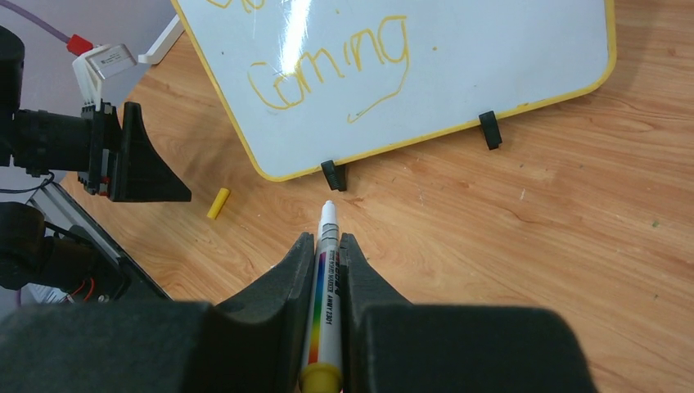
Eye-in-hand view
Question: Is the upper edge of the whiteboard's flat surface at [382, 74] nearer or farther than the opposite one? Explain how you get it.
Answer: Normal (right, down, forward): (-0.19, 0.46, -0.87)
Result: nearer

